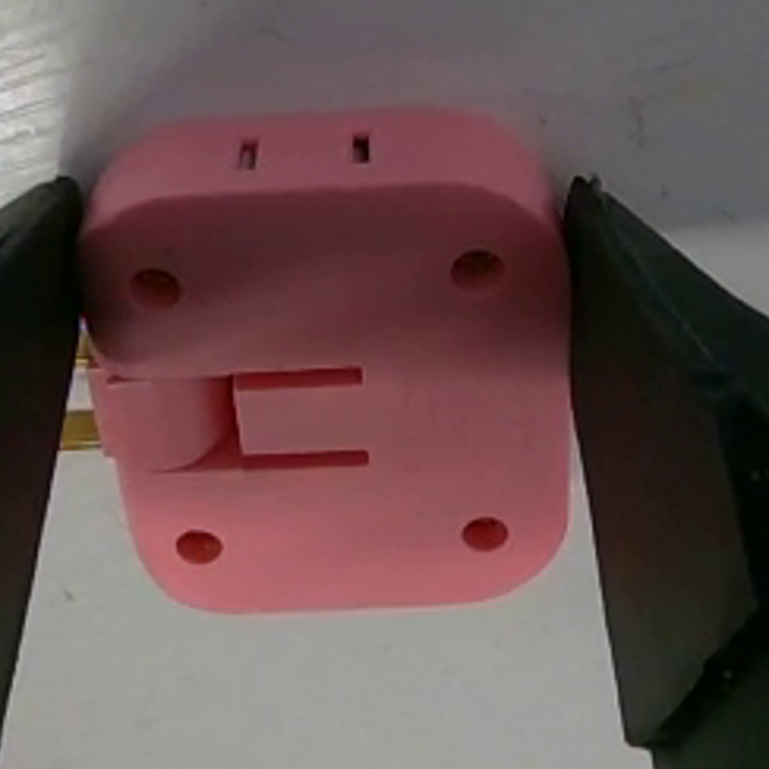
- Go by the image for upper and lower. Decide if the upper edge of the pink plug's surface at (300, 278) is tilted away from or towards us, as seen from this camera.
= towards us
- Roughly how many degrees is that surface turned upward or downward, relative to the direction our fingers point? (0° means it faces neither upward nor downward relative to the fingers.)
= 25° upward
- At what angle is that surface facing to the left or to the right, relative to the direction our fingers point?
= 0°
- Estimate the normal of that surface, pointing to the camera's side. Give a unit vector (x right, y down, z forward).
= [-0.01, 0.64, -0.77]
